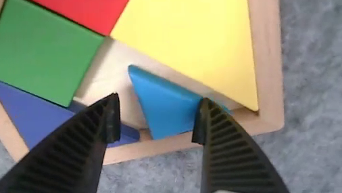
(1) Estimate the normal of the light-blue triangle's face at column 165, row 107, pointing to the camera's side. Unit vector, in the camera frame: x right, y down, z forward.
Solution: x=0.06, y=0.60, z=-0.80
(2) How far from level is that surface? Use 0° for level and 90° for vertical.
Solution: 2 degrees.
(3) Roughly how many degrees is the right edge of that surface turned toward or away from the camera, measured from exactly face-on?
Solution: 4 degrees away.
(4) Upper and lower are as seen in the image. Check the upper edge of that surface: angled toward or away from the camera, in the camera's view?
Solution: Toward.
